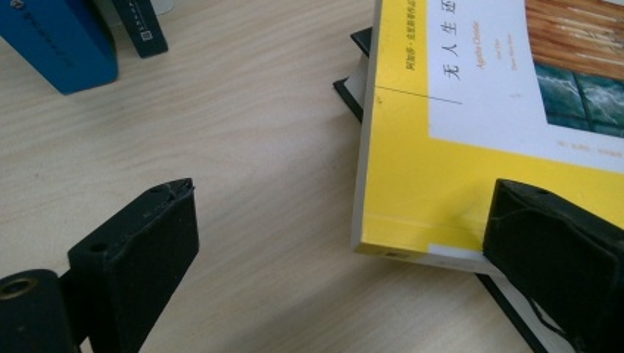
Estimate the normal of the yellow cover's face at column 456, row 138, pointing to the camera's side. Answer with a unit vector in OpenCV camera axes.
[0.12, -0.39, -0.91]
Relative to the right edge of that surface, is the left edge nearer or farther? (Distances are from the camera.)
nearer
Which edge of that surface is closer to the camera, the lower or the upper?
the lower edge
